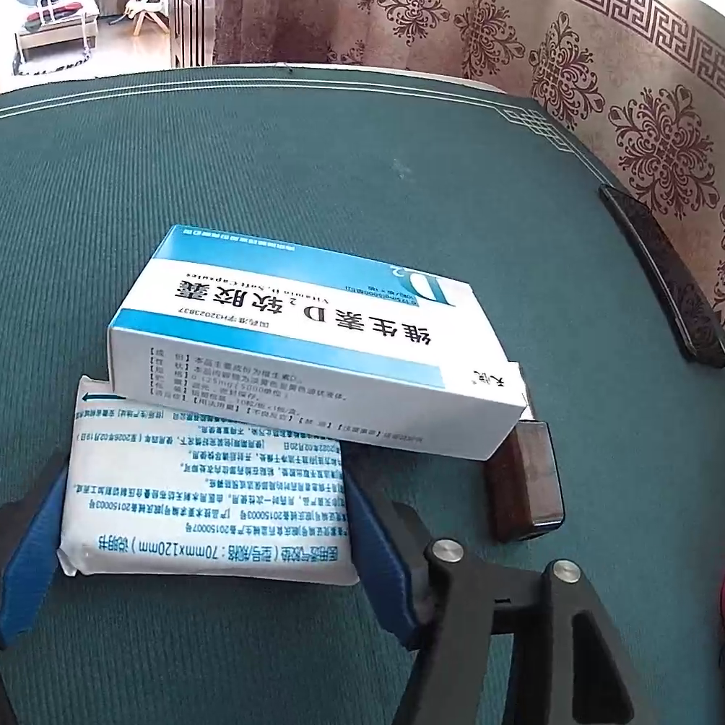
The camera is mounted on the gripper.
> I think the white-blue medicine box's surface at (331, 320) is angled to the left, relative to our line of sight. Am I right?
no
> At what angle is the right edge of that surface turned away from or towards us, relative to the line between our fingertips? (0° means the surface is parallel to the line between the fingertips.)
away by 4 degrees
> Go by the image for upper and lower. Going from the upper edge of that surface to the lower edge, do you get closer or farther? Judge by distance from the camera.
closer
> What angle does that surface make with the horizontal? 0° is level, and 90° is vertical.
14 degrees
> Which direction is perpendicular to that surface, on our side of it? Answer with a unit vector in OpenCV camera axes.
(0.32, -0.71, -0.63)
